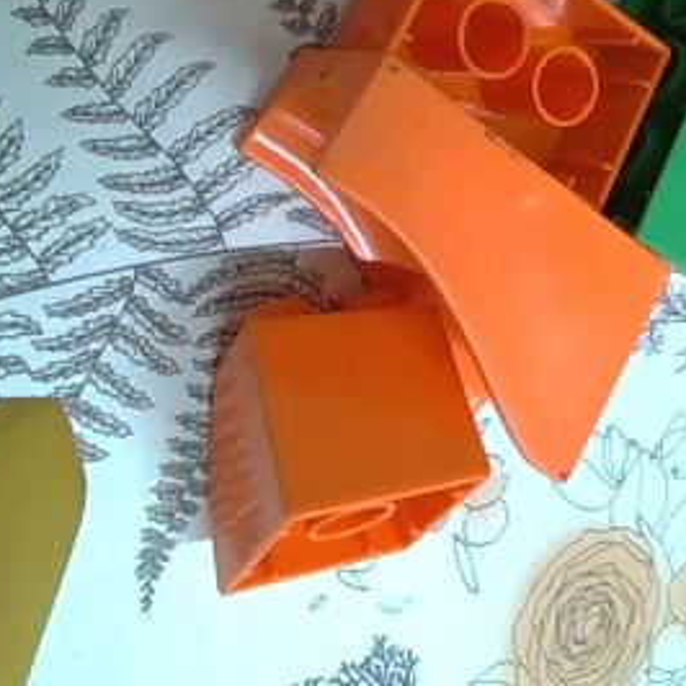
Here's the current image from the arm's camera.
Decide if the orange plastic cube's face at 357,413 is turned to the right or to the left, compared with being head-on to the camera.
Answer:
To the right.
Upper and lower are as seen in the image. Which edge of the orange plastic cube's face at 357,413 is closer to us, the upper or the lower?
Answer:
The lower edge.
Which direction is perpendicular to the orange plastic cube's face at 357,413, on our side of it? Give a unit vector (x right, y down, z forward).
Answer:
x=0.32, y=-0.41, z=-0.85
